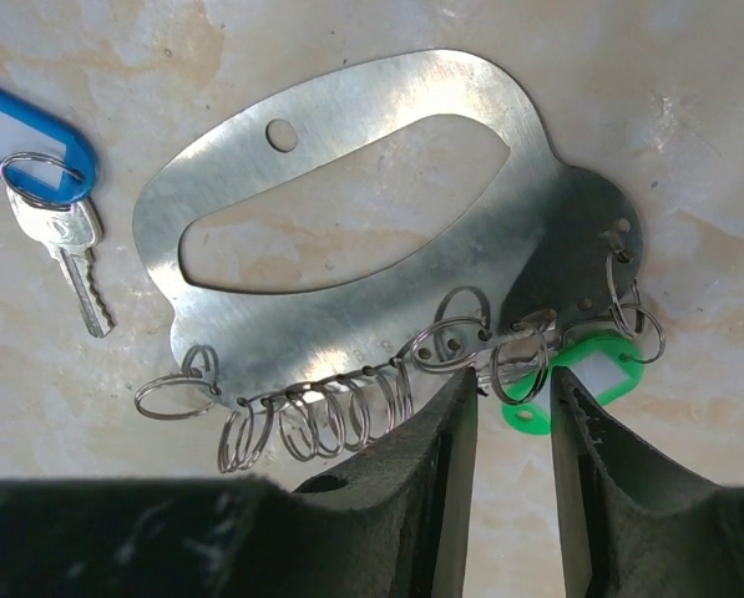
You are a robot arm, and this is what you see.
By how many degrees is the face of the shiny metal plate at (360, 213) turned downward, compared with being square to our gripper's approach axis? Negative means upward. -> -20
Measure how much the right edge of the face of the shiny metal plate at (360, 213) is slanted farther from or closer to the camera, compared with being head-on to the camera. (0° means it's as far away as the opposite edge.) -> closer to the camera by 22°
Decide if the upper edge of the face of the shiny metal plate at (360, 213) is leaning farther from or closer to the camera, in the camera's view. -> closer to the camera
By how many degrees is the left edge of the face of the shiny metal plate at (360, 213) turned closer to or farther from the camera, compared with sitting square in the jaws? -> farther from the camera by 5°
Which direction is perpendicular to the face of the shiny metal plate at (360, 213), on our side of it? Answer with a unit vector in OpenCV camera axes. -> (-0.33, 0.49, -0.81)
